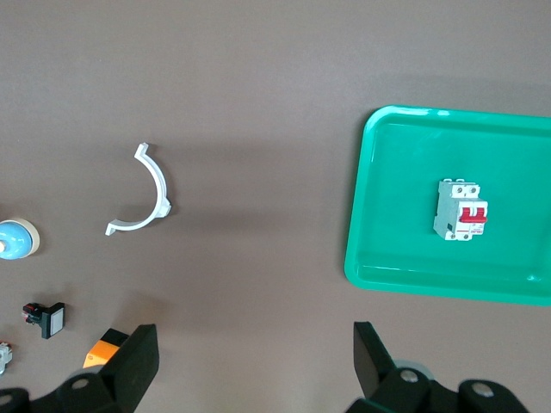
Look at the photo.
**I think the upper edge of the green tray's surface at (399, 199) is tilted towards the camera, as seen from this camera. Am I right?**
Yes.

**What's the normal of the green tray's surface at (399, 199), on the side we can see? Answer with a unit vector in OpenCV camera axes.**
(-0.06, 0.26, -0.96)

